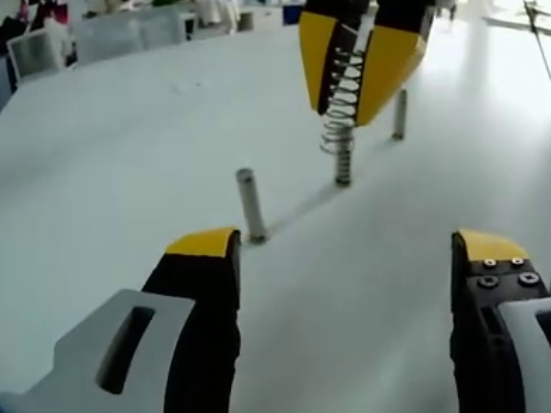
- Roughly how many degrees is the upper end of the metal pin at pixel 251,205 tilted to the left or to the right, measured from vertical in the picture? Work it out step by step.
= Ends: upper 244,168; lower 259,242
Result: Left by 12 degrees
